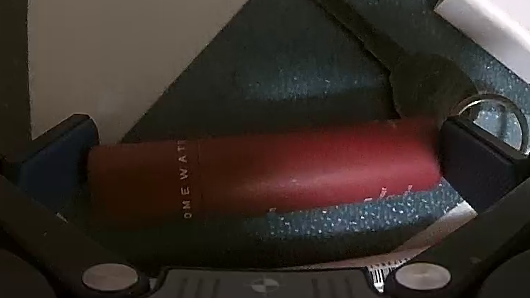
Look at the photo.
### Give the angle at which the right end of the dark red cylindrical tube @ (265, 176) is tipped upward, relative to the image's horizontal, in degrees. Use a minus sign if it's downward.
5

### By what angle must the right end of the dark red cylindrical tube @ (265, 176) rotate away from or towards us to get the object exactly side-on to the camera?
Turn it 7 degrees towards us.

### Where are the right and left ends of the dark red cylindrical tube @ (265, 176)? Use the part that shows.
(440, 152) and (88, 185)

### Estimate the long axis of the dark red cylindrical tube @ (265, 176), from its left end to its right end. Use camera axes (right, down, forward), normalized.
x=0.99, y=-0.09, z=0.12

